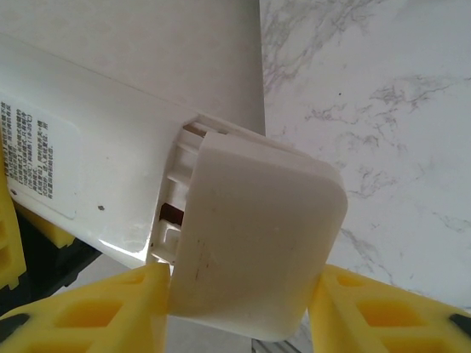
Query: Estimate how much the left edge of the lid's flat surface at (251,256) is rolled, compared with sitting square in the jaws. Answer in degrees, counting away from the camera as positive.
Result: 6
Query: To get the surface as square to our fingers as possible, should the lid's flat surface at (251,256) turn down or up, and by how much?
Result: turn it down by 7°
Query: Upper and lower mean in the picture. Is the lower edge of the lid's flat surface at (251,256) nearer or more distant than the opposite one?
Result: more distant
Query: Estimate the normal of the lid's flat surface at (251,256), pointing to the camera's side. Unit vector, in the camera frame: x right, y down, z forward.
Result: x=-0.12, y=0.37, z=-0.92
